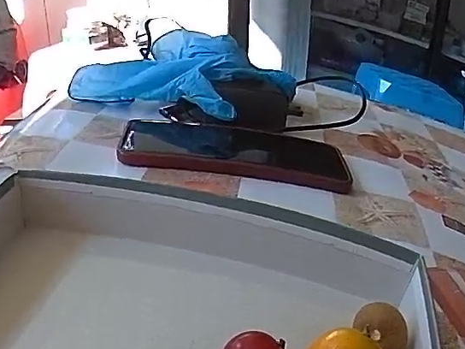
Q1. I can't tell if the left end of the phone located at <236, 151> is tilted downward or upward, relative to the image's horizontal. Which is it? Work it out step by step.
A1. Ends: left <116, 141>; right <354, 174>
Result: up

